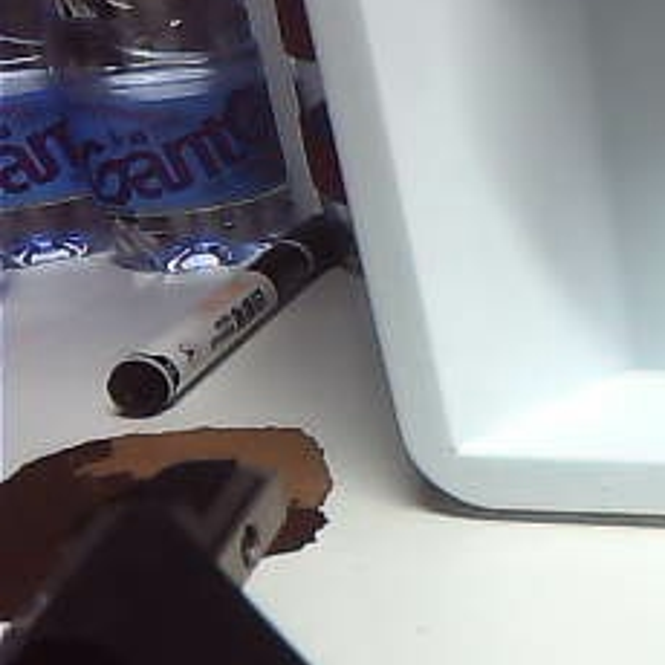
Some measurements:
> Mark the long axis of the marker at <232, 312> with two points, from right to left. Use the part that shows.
<341, 222> and <118, 408>
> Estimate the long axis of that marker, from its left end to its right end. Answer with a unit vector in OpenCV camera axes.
[0.37, -0.41, 0.83]
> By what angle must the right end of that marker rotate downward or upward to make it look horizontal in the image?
Turn it 40 degrees downward
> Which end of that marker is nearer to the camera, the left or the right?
The left end
